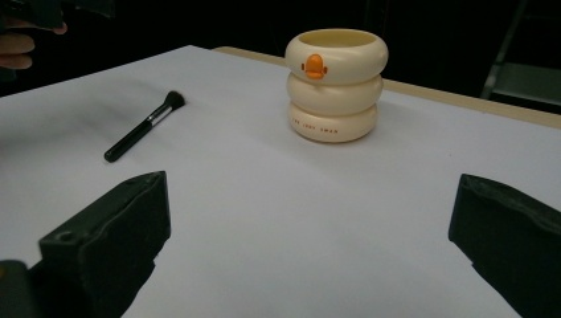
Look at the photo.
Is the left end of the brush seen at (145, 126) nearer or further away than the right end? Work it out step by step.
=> Ends: left (106, 160); right (181, 95)
Axis, right to left (right, down, forward): [-0.21, 0.59, -0.78]
Result: Nearer
